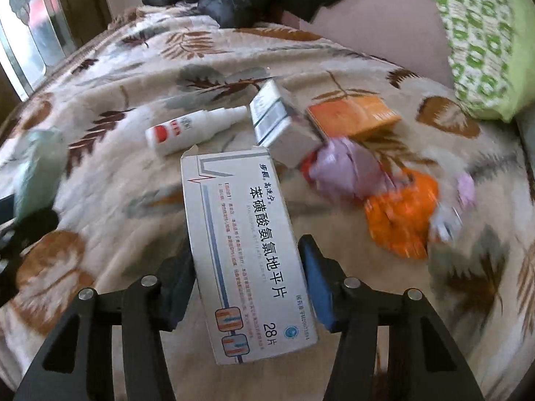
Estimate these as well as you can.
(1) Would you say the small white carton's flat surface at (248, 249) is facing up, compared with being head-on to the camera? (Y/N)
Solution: Y
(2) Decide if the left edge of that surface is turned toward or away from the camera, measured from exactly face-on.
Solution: toward
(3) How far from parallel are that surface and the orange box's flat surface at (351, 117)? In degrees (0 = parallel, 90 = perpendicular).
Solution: 20°
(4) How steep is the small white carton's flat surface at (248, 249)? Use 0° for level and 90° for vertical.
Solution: 18°
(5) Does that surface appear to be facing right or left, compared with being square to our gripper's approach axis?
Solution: right
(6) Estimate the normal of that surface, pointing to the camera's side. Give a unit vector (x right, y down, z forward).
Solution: x=0.34, y=-0.38, z=-0.86
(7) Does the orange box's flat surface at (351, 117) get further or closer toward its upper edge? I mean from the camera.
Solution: further
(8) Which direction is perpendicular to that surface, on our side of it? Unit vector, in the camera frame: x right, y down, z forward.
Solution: x=0.01, y=-0.48, z=-0.88
